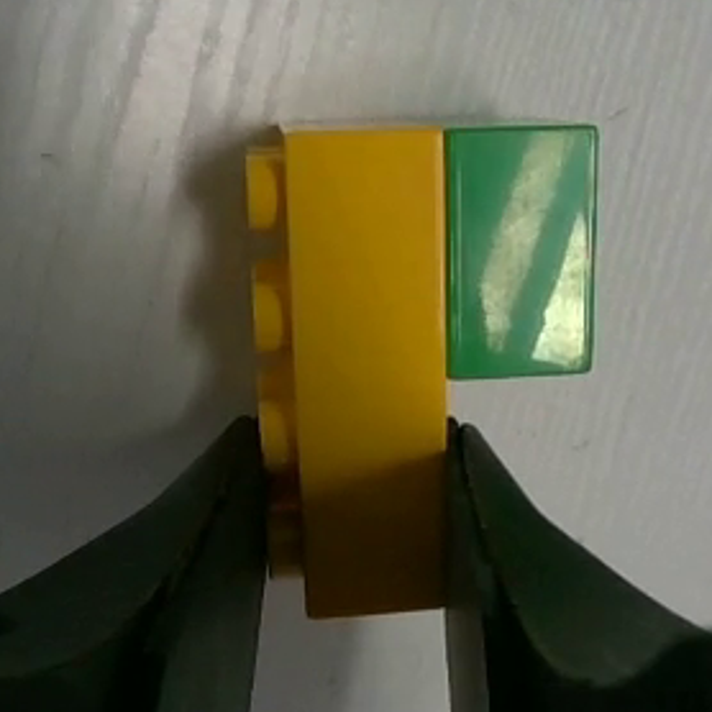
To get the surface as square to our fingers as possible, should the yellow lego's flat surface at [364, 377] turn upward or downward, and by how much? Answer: turn it 36 degrees down
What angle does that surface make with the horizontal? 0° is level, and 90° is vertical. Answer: 15 degrees
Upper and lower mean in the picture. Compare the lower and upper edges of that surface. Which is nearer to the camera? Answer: upper
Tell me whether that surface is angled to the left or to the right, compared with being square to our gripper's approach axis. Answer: right
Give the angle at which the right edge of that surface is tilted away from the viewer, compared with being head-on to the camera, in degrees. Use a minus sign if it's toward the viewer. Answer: 5
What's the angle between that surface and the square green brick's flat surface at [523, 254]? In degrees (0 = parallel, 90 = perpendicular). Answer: 9 degrees
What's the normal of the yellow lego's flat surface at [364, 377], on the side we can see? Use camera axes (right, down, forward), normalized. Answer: [0.07, 0.27, -0.96]
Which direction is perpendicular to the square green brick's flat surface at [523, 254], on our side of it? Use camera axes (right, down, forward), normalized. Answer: [0.23, 0.24, -0.94]
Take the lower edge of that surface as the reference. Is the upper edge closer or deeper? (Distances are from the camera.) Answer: closer
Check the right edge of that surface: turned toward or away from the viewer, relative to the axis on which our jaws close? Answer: away
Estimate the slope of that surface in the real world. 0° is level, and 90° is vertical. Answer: 6 degrees
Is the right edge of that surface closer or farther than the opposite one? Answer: farther
